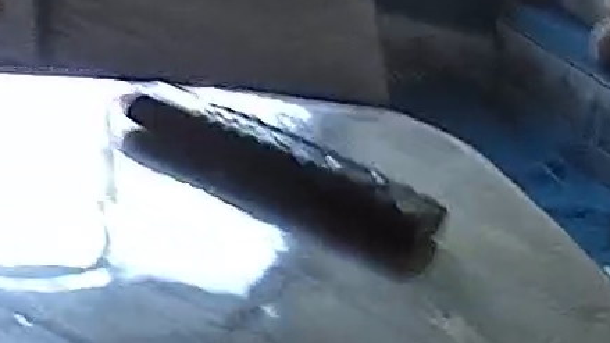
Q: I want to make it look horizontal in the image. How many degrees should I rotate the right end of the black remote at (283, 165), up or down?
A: turn it 24° up
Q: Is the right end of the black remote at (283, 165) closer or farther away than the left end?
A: closer
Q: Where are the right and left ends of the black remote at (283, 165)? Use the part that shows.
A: (437, 240) and (124, 98)
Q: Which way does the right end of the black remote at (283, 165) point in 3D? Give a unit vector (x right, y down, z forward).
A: (0.85, 0.37, -0.38)
